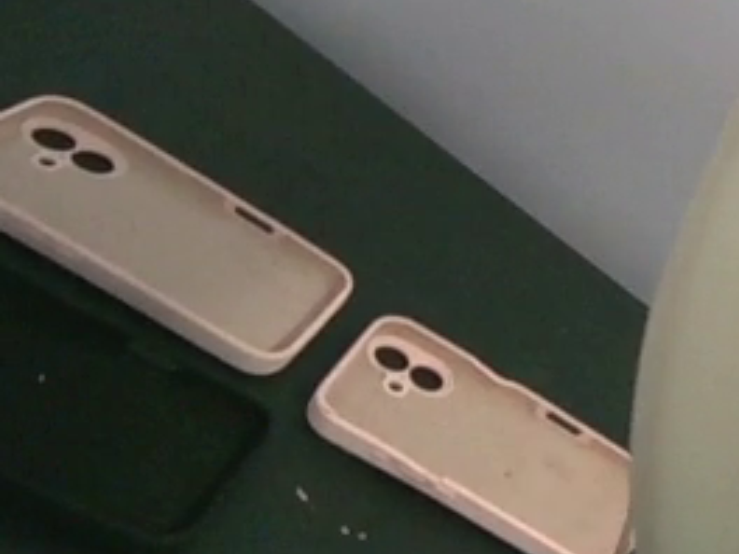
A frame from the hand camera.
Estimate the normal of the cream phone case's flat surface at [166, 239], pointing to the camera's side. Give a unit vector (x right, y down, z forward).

x=0.41, y=-0.68, z=-0.60

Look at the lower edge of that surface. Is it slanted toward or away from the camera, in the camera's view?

toward

